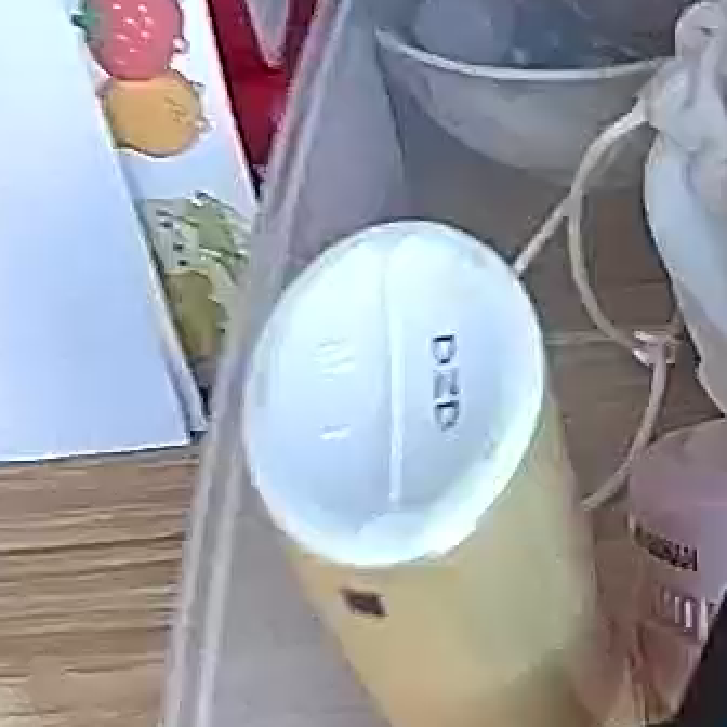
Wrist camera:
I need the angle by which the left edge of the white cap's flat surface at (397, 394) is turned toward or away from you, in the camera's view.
18 deg away
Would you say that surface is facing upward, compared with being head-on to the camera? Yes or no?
yes
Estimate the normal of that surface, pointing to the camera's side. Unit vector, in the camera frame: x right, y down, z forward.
[-0.26, -0.63, -0.73]
